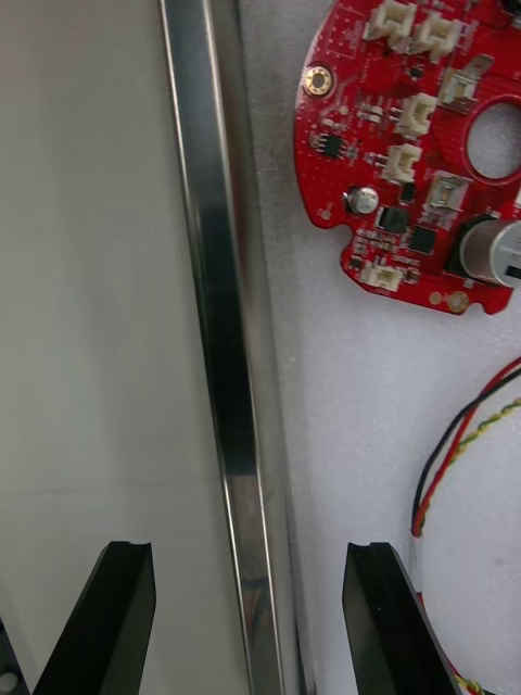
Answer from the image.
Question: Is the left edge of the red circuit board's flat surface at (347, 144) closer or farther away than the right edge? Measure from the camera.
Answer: Closer.

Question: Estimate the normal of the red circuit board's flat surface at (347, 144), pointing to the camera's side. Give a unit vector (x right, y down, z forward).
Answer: [0.08, 0.30, -0.95]

